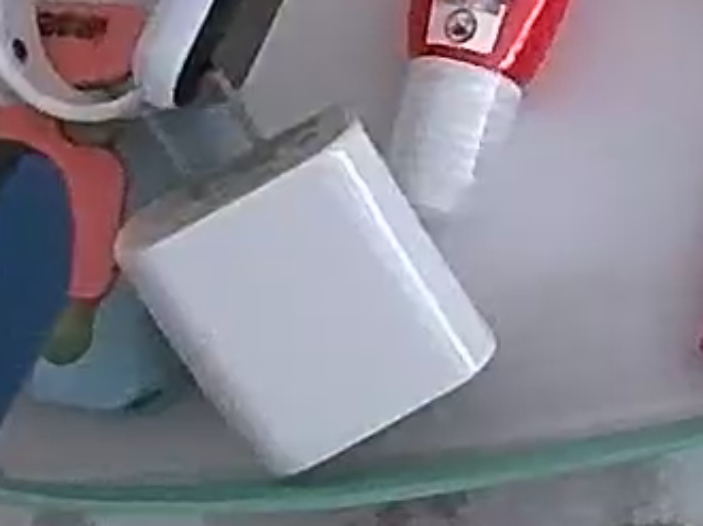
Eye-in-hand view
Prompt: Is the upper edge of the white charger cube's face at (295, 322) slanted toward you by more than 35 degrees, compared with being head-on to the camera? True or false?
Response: false

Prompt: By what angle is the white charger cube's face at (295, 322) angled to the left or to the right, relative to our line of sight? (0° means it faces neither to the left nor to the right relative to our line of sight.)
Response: 3 degrees right

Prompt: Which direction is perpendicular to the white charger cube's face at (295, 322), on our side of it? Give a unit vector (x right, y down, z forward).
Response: (0.10, 0.30, -0.95)

